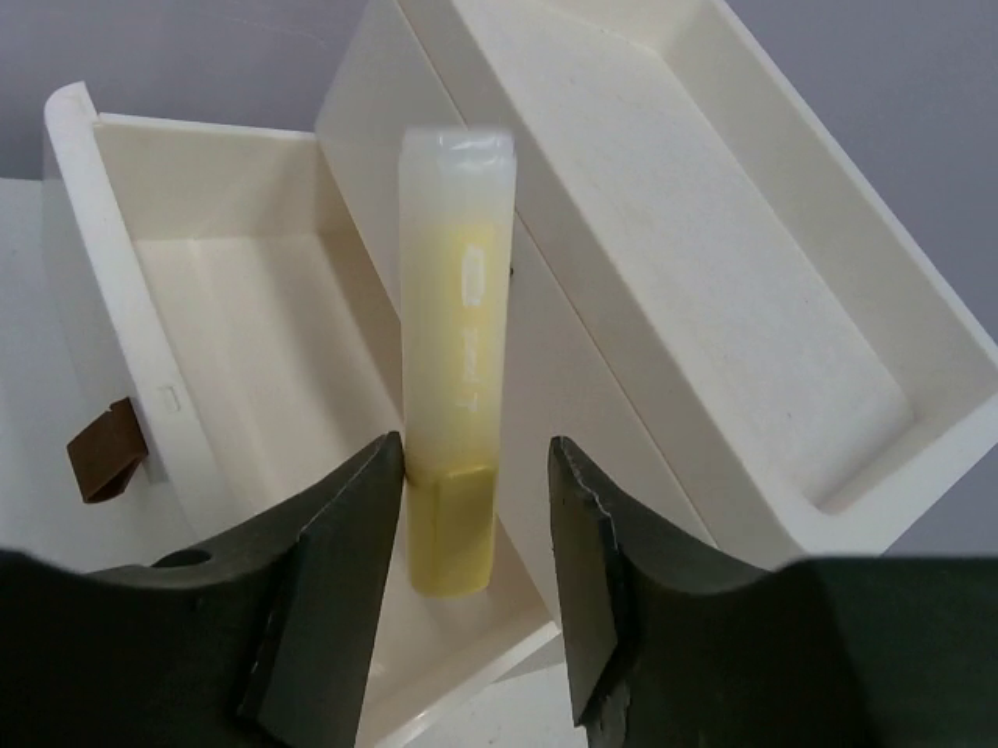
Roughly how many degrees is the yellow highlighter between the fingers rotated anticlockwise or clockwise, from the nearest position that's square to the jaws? clockwise by 2 deg
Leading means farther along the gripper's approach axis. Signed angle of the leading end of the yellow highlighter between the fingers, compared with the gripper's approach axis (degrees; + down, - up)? -57
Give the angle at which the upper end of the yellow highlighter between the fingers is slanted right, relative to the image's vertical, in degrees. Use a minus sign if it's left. 0
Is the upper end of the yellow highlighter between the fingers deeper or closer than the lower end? closer
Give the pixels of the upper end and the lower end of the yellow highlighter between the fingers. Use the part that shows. <451, 127> and <449, 597>
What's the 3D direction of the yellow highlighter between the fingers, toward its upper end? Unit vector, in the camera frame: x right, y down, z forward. x=0.03, y=-0.95, z=-0.30
